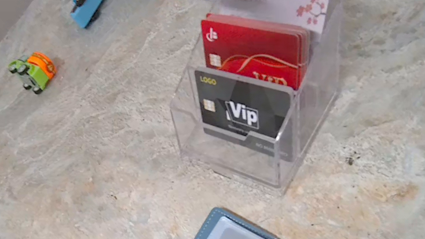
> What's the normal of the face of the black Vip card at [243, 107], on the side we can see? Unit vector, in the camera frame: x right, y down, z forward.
x=-0.60, y=0.50, z=-0.63
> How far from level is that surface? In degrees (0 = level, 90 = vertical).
68 degrees
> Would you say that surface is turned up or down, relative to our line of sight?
down
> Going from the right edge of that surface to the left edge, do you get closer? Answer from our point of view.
no
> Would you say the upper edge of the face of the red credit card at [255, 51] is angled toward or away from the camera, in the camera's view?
toward
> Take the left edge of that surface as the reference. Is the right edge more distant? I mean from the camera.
no
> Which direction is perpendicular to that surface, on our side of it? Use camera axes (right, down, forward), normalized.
x=-0.62, y=0.41, z=-0.67
